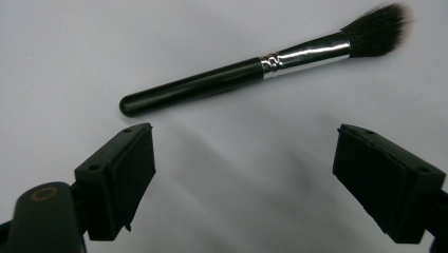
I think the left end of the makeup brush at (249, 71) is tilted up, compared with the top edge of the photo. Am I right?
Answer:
no
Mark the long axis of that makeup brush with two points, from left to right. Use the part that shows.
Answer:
(120, 109) and (407, 25)
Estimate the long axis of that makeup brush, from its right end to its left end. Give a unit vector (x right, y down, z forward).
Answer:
[-0.96, 0.28, -0.01]
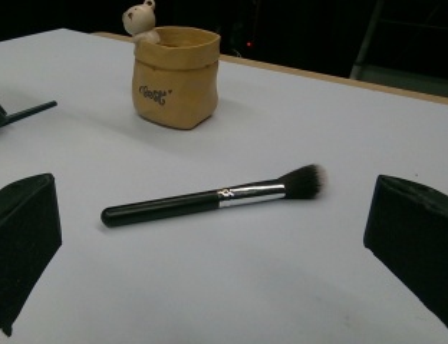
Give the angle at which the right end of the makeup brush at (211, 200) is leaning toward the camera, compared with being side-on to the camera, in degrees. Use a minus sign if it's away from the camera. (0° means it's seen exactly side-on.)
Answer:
-15
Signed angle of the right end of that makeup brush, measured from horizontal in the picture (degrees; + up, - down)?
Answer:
10
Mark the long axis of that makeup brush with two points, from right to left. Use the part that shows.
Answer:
(326, 180) and (101, 218)
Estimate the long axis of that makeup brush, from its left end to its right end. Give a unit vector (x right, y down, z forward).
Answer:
[0.95, -0.15, 0.28]
